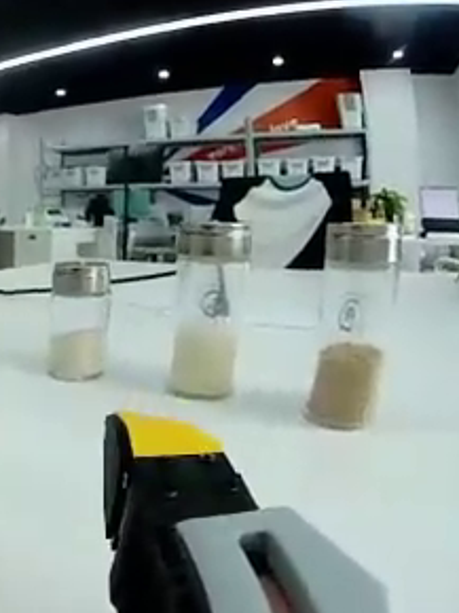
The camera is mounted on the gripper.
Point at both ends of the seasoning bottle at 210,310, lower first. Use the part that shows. 198,397 and 215,222
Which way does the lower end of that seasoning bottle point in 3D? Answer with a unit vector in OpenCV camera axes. (-0.07, 0.98, 0.20)
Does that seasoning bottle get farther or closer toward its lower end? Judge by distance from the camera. Farther
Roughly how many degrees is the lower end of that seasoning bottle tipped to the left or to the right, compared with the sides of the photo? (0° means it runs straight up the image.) To the left by 5°
